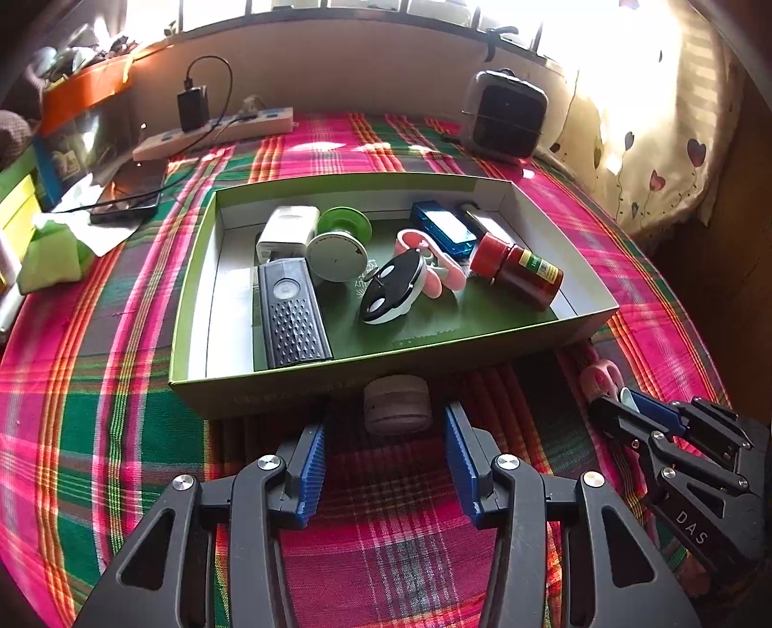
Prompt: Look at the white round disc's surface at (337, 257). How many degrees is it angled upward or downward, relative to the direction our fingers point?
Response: Downward by 35 deg.

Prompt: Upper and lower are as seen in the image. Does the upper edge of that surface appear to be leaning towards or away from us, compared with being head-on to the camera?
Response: Towards us.

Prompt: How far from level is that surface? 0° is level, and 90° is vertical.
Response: 87 deg.

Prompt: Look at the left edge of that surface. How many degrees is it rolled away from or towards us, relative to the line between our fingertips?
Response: Away from us by 2 deg.

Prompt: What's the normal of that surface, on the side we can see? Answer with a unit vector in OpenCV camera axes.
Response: [-0.03, 0.74, -0.67]

